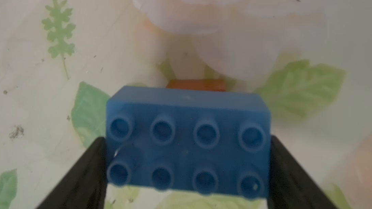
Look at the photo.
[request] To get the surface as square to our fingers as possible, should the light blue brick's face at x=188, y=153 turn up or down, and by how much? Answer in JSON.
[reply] {"turn": "down", "degrees": 30}
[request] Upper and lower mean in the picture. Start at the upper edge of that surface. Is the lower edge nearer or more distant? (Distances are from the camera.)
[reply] more distant
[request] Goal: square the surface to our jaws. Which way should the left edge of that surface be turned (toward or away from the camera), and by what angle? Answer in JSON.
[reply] {"turn": "toward", "degrees": 4}
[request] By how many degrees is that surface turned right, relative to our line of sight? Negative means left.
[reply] -4
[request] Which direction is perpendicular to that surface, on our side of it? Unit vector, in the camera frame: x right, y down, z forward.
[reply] x=-0.07, y=0.29, z=-0.95
